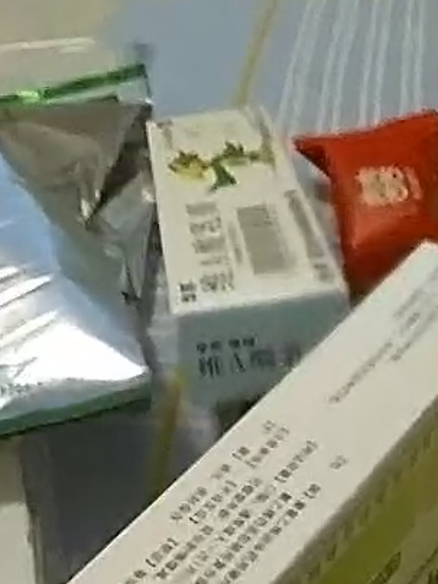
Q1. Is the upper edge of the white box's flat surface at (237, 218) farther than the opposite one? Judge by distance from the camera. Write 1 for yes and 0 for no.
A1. 1

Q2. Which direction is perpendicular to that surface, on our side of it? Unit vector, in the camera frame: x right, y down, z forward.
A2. (-0.09, -0.87, -0.49)

